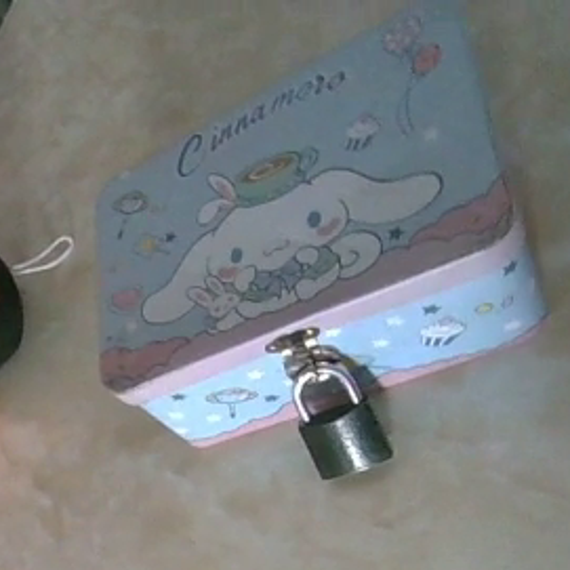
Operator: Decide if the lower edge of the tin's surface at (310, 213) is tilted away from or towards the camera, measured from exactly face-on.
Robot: towards the camera
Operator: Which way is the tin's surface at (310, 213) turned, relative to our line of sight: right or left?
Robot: left
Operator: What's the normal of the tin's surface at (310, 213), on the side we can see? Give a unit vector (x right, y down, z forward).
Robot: [-0.42, -0.49, -0.76]
